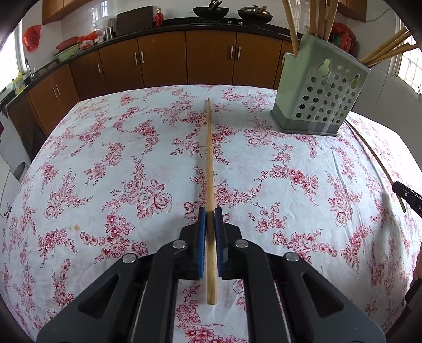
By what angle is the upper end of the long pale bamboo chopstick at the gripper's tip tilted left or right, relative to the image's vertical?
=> 1 degree left.
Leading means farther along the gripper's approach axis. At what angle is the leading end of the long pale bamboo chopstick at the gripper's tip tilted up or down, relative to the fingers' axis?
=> 37 degrees up.
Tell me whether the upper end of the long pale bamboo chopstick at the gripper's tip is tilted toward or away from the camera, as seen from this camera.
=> Away.
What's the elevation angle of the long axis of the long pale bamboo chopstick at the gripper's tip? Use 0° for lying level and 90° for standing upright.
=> 0 degrees.
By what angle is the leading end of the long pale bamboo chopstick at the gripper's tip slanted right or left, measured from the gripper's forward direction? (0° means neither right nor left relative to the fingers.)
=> 1 degree left.
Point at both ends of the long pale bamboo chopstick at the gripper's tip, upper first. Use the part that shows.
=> (208, 98) and (211, 304)
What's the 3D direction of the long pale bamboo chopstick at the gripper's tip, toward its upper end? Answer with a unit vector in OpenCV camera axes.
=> [-0.02, -0.79, 0.62]
